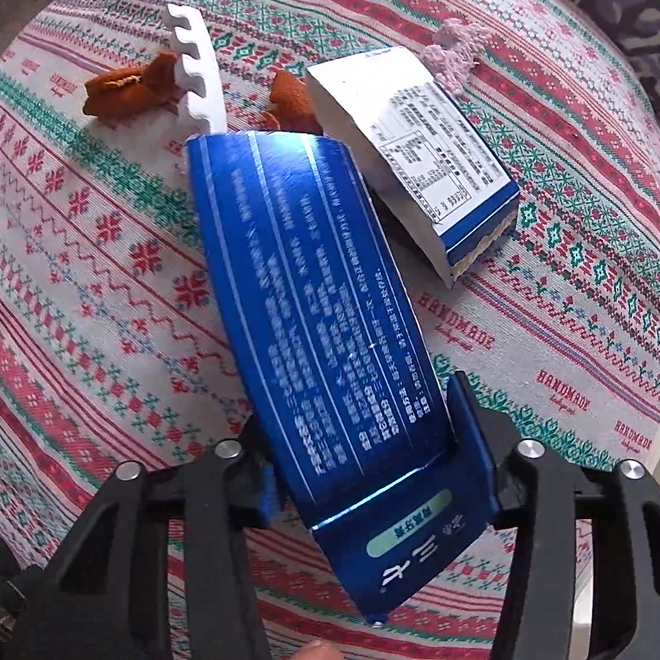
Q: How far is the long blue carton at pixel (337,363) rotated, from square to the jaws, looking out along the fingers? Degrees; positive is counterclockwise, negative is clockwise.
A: 21
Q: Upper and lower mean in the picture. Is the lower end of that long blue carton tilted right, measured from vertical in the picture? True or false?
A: True
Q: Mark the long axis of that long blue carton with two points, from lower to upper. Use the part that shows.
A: (443,598) and (254,115)
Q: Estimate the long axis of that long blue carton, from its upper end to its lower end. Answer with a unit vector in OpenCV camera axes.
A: [0.35, 0.93, 0.07]
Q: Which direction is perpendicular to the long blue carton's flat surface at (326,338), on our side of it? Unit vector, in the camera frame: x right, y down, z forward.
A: [0.40, -0.07, -0.91]
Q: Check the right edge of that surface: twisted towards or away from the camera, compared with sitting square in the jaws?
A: Away from the camera
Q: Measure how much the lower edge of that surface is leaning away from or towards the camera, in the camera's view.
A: 3 degrees towards the camera
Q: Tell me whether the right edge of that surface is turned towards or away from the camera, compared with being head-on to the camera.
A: Away from the camera
